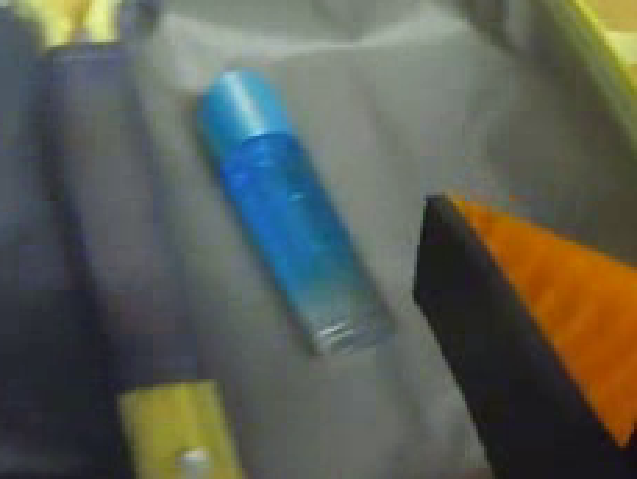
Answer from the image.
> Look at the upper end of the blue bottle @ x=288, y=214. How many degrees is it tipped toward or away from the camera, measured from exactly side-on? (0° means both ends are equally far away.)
Away by 13 degrees.
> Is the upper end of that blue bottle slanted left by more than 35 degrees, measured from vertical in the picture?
No.
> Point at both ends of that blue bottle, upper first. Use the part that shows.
x=219, y=76 and x=357, y=351
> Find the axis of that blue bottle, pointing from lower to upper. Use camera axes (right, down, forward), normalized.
x=-0.40, y=-0.90, z=0.18
